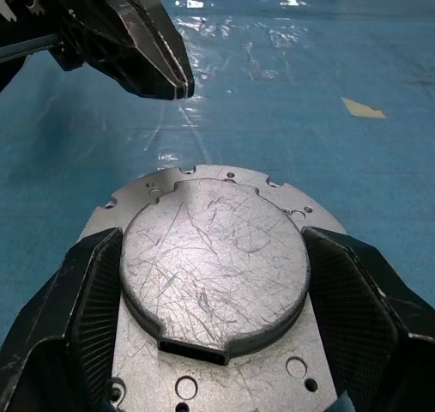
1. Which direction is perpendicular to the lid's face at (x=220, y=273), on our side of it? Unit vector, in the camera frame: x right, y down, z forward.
[0.10, -0.68, -0.73]
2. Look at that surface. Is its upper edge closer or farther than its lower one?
farther
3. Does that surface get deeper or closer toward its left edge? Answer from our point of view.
closer
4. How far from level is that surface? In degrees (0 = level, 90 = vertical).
2 degrees
